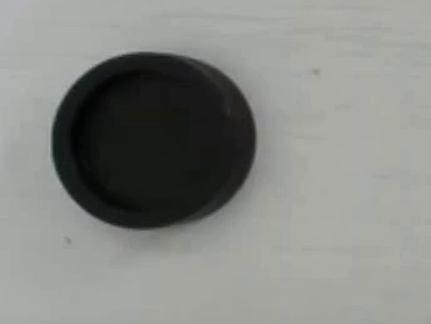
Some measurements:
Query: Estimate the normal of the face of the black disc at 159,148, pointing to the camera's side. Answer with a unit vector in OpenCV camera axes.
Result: x=-0.51, y=0.03, z=-0.86
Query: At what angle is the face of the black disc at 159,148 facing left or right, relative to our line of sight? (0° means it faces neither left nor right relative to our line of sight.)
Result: 33 degrees left
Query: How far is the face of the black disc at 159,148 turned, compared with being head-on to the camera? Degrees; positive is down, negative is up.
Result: 1
